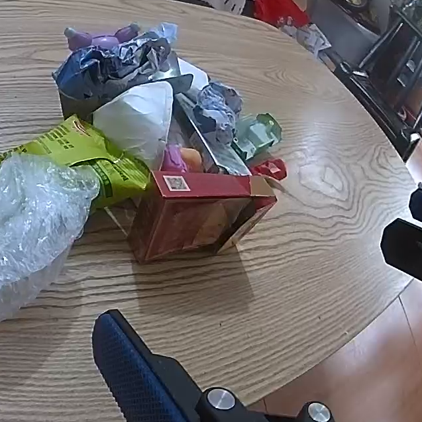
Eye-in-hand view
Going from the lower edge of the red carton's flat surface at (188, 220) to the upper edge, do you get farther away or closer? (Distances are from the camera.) Closer.
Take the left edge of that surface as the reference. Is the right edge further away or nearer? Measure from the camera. Further away.
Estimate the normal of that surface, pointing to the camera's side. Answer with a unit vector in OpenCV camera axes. [0.43, 0.74, -0.51]
